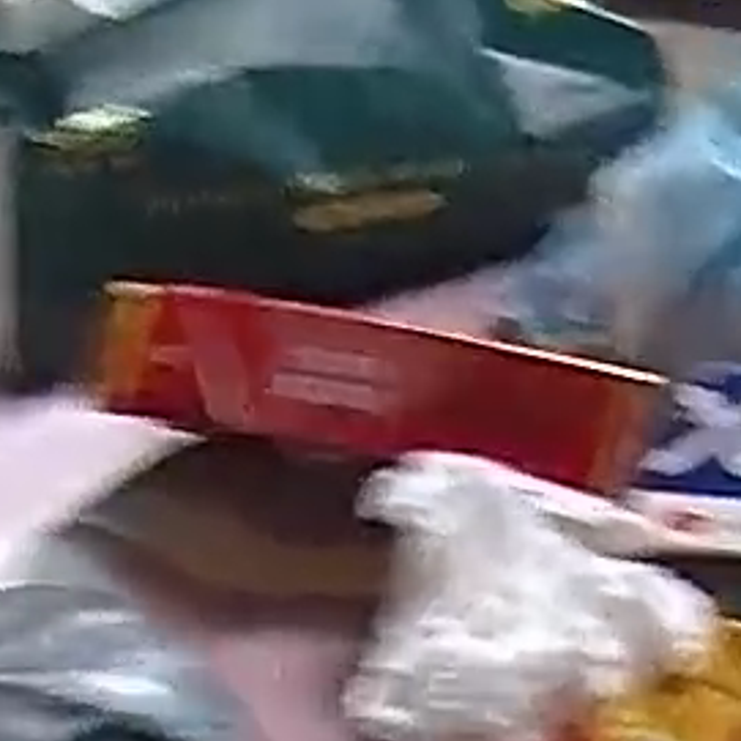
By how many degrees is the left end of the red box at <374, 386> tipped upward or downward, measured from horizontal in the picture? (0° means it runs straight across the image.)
9 degrees upward
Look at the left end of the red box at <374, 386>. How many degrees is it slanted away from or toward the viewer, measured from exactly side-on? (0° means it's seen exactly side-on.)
7 degrees away from the viewer
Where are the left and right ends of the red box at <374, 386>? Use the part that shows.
<92, 348> and <654, 442>
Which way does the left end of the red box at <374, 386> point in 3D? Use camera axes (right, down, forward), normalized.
(-0.97, -0.20, 0.12)
